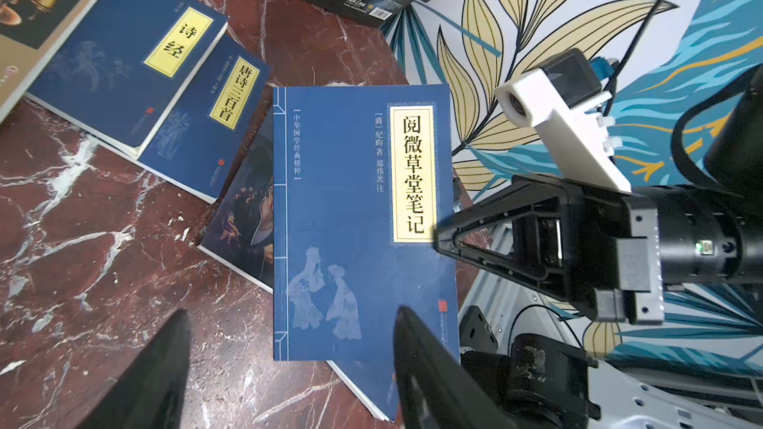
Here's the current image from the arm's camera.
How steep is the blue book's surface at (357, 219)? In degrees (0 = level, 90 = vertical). 41 deg.
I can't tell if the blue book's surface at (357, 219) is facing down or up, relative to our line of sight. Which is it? Down.
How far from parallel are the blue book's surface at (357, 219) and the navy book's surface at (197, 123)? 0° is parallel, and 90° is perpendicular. 38 deg.
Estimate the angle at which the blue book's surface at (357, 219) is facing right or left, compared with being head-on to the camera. Right by 9 deg.
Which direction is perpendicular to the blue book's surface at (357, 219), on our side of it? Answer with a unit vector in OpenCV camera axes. [0.22, 0.15, -0.96]
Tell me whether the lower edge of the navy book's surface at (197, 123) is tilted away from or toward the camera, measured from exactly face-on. Toward the camera.
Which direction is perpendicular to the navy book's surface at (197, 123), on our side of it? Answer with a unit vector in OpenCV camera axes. [0.67, -0.24, -0.71]
